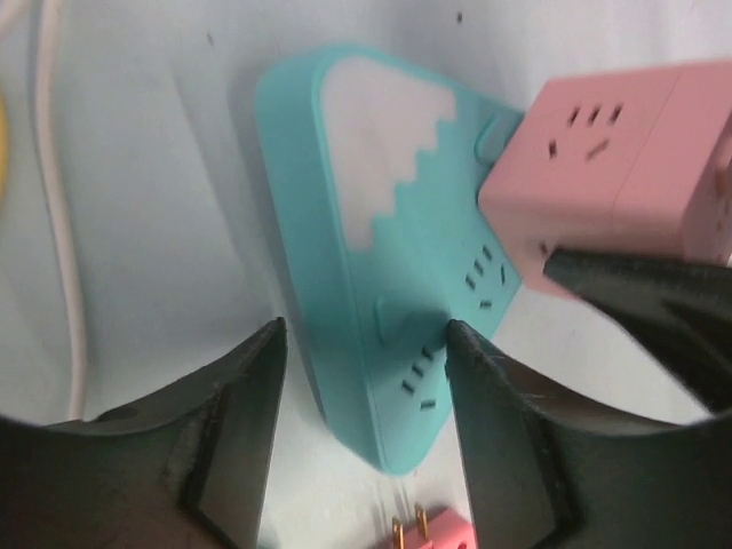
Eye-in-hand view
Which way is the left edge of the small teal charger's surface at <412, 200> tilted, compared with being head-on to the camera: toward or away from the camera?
Toward
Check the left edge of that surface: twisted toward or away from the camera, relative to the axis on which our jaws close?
Toward
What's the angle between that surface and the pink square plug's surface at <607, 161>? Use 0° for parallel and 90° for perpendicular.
85 deg
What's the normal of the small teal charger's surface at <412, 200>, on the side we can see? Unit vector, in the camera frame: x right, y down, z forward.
[0.59, 0.15, -0.80]
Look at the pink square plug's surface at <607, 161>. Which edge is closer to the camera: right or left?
Right
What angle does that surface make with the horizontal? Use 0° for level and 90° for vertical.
78 deg
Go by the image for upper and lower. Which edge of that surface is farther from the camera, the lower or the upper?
Upper
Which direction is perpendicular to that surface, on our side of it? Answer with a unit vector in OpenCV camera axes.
[-0.56, -0.55, -0.63]
